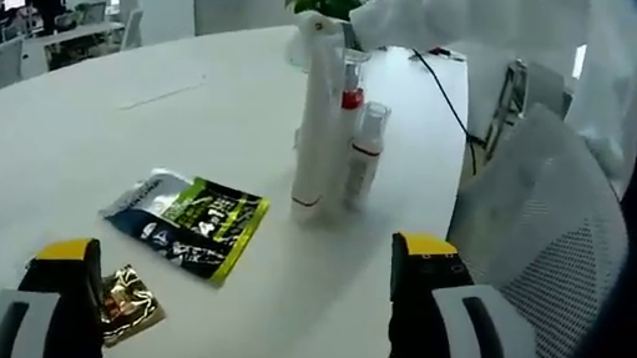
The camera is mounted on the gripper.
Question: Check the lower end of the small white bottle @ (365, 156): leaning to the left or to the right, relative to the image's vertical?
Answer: To the left.

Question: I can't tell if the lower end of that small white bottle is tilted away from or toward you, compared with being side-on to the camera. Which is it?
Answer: Away from me.

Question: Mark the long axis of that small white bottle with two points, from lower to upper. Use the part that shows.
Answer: (350, 209) and (377, 102)

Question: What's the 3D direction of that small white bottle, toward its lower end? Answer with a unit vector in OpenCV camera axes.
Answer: [-0.15, 0.81, 0.57]

